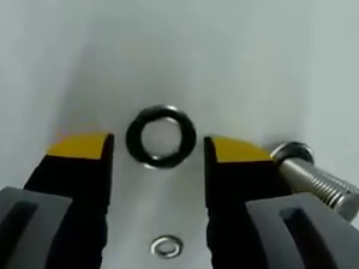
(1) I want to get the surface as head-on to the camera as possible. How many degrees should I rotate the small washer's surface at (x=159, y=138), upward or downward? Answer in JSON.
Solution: {"turn": "up", "degrees": 14}
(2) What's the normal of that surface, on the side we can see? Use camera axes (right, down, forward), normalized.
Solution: [0.10, 0.22, -0.97]
